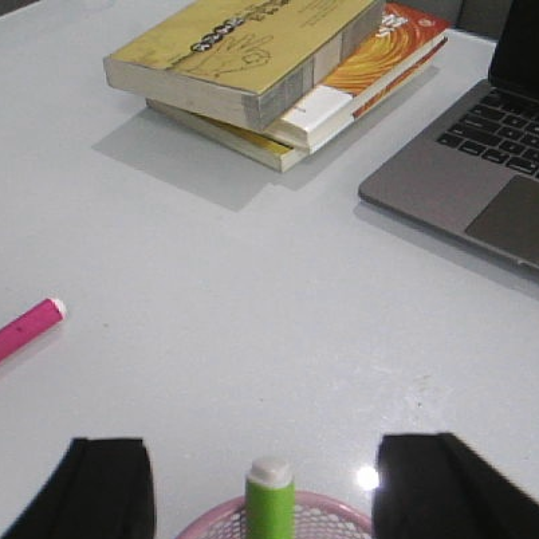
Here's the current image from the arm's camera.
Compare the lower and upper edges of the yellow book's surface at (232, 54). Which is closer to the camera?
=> Lower
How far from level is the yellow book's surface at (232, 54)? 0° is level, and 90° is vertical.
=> 4 degrees
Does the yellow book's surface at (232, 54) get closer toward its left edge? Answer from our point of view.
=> No
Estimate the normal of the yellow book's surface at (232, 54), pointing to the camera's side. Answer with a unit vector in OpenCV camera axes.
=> [-0.07, -0.74, -0.67]
